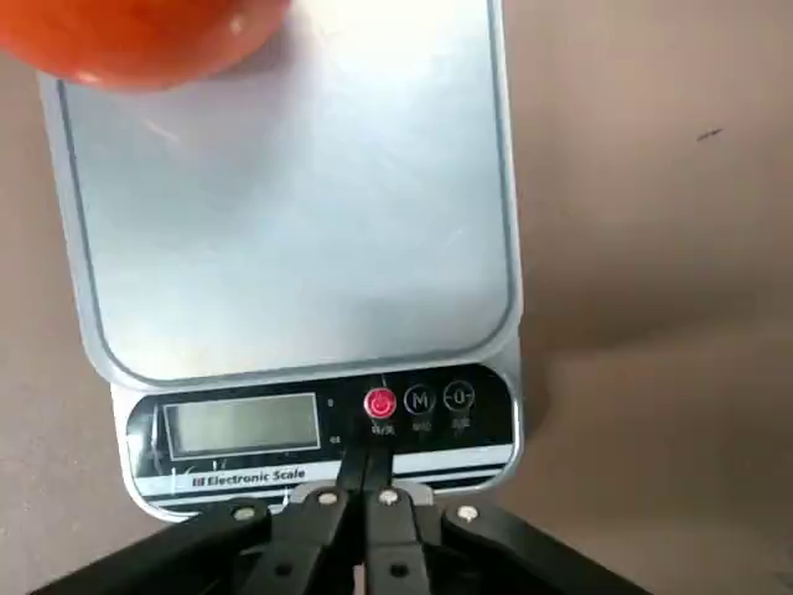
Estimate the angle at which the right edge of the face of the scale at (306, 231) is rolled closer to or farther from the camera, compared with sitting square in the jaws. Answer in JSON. {"direction": "farther", "degrees": 4}
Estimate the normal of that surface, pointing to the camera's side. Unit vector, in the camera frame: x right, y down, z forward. (0.06, 0.08, -0.99)
